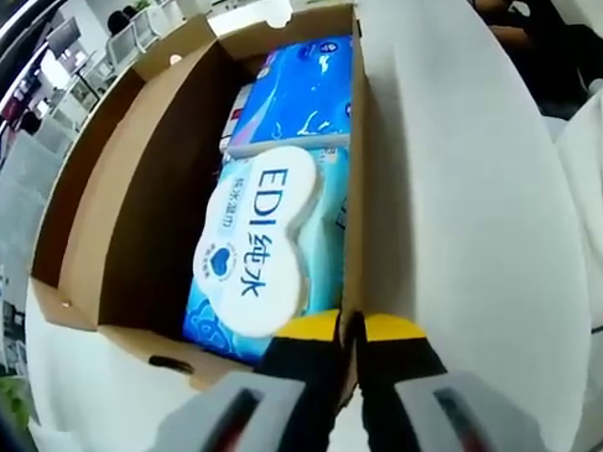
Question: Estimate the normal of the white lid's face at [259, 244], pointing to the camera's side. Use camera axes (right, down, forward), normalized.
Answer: (-0.35, -0.37, -0.86)

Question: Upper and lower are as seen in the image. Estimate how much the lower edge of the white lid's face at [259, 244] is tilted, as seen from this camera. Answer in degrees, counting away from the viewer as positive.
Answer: -21

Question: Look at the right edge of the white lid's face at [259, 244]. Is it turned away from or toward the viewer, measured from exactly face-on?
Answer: toward the viewer

